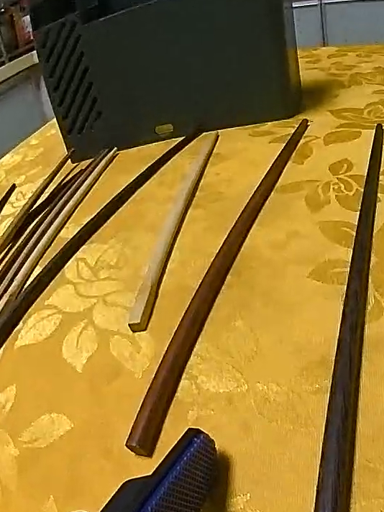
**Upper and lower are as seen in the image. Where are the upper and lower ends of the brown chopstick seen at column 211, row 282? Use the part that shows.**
column 307, row 120 and column 136, row 454

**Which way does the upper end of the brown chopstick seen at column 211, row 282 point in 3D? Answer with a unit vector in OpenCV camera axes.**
[0.38, -0.61, 0.69]

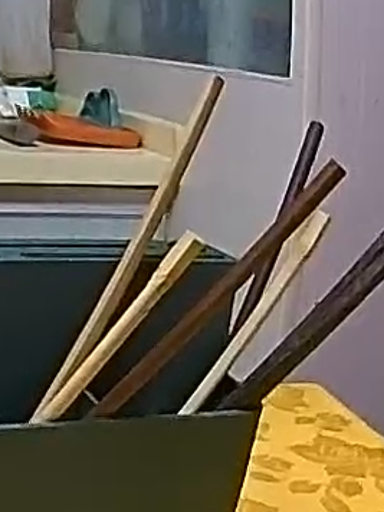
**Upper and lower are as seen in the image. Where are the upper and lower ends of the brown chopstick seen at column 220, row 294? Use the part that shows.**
column 339, row 163 and column 94, row 419

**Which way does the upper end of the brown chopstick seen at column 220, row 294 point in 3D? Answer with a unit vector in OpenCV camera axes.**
[0.70, -0.71, -0.07]

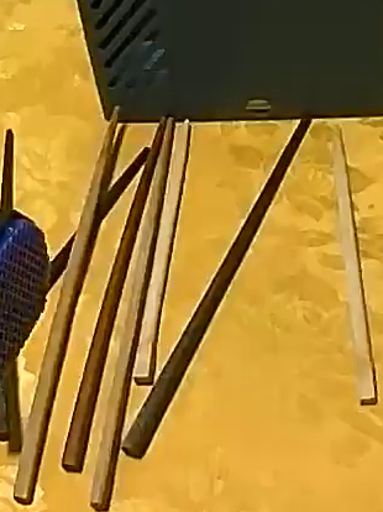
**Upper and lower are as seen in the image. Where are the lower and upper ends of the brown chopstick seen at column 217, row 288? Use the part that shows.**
column 129, row 455 and column 306, row 119

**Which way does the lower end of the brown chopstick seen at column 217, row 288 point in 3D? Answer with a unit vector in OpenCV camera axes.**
[-0.39, 0.67, -0.63]

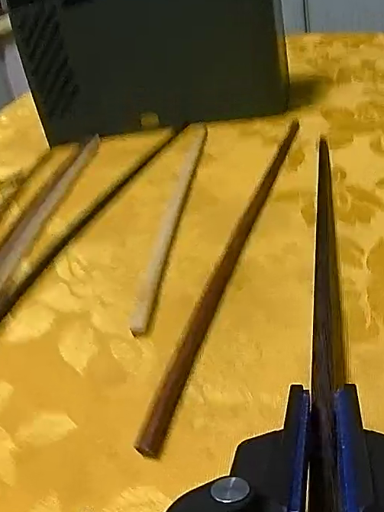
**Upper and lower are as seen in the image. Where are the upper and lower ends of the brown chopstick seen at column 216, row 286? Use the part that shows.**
column 298, row 121 and column 143, row 455

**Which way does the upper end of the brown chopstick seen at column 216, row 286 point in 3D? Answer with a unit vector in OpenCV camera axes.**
[0.35, -0.63, 0.69]

